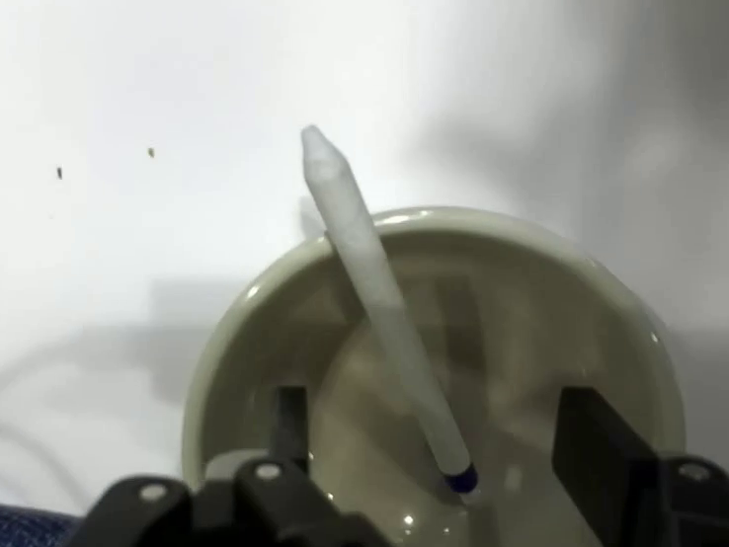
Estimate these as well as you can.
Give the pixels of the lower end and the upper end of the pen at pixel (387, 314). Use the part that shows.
(470, 501) and (306, 127)
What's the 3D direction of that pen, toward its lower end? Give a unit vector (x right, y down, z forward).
x=0.34, y=0.75, z=0.57
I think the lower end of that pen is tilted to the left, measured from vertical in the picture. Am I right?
Nope.
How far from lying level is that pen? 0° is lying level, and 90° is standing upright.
28°.
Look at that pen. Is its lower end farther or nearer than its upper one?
Farther.
